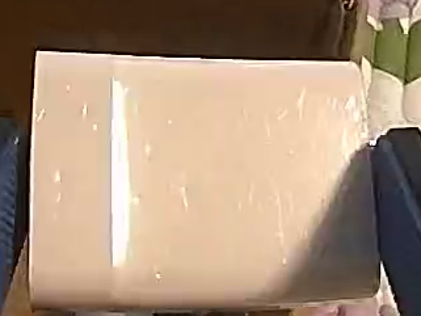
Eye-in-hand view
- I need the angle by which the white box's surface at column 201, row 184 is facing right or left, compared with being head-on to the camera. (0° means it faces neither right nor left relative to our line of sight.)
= Right by 4°.
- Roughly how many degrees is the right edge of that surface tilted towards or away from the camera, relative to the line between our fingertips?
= Away by 4°.
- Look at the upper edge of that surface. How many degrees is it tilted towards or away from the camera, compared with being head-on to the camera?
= Away by 7°.
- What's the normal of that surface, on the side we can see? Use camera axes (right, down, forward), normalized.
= [0.08, -0.15, -0.98]
